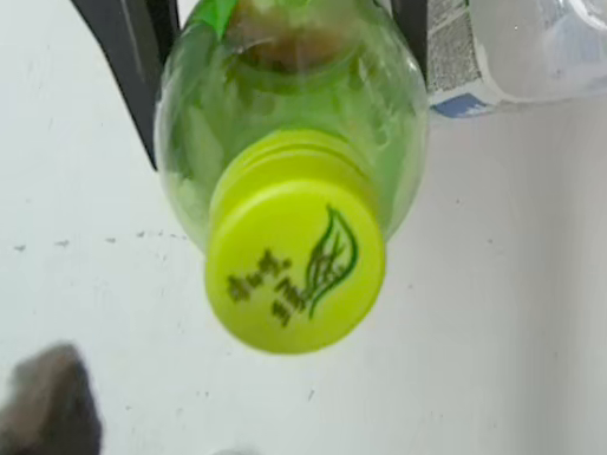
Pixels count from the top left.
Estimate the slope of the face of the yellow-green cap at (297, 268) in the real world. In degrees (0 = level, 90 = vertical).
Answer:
29°
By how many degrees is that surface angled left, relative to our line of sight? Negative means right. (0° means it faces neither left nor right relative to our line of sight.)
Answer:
-1
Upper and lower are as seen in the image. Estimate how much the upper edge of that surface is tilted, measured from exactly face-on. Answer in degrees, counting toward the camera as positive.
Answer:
31
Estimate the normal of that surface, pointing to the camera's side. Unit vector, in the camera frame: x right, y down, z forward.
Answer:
x=0.02, y=0.48, z=-0.88
